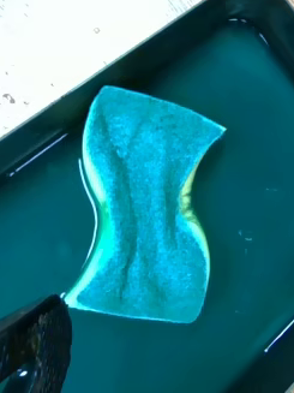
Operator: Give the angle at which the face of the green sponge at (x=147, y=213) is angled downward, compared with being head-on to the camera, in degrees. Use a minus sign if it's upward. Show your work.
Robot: Normal (right, down, forward): (0.00, 0.00, -1.00)
Result: 2
